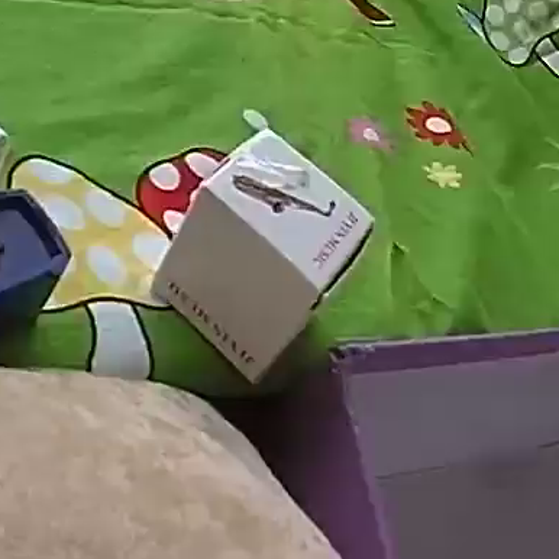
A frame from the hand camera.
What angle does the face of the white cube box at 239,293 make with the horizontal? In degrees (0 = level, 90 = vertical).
89°.
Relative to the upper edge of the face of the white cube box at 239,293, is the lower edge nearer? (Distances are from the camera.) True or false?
False.
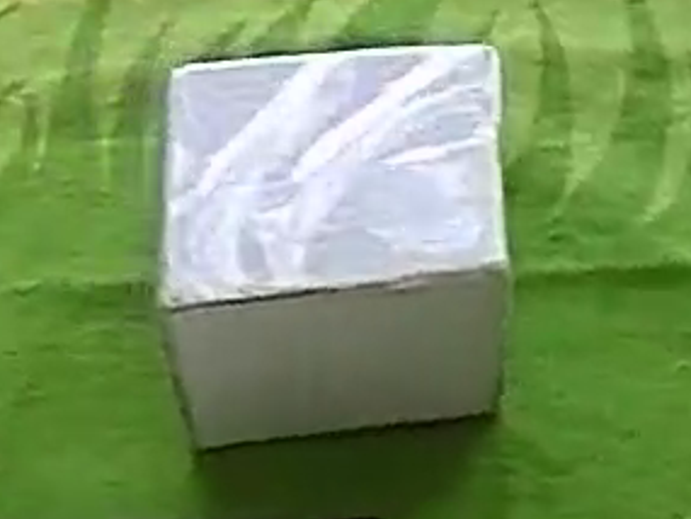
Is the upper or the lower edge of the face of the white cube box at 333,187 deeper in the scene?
Upper.
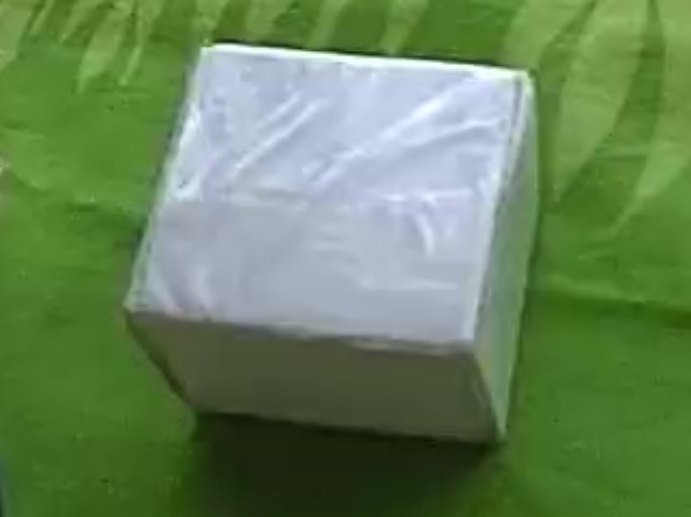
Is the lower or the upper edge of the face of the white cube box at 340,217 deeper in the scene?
Upper.
